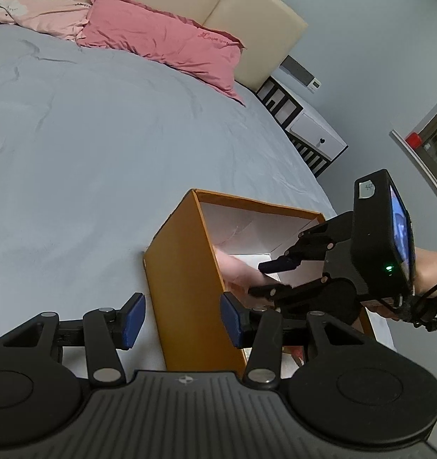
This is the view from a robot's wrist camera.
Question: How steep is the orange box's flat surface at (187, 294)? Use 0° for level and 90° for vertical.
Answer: 89 degrees.

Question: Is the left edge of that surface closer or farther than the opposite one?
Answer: Farther.

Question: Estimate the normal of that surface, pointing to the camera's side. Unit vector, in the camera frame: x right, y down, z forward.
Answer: [-0.79, -0.07, -0.61]

